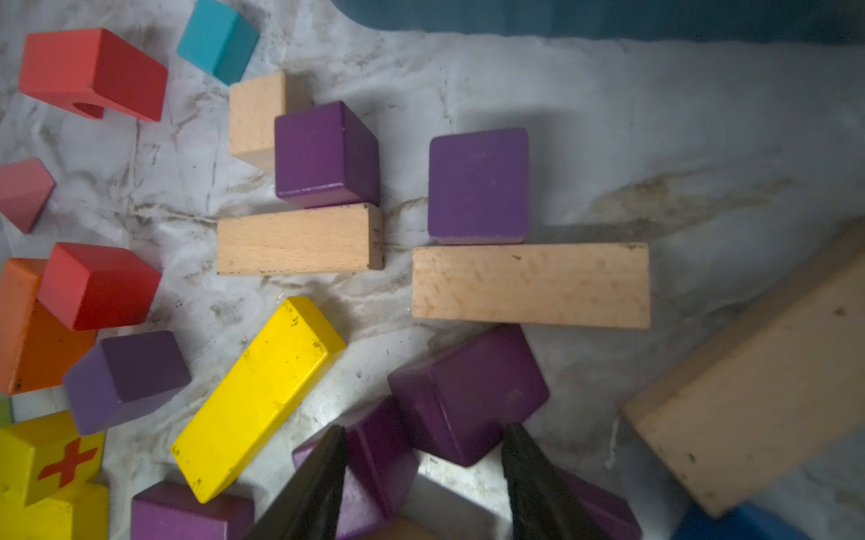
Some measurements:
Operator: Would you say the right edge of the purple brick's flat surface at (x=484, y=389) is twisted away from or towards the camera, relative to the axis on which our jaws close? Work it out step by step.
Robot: Normal (right, down, forward): [0.44, -0.28, -0.85]
Line between the fingertips: [1.00, 0.01, 0.01]
Result: away
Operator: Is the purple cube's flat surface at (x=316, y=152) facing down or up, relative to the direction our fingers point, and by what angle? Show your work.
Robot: Normal (right, down, forward): [-0.28, -0.03, -0.96]
Fingers: [-0.01, -0.45, 0.89]
Result: 29° up
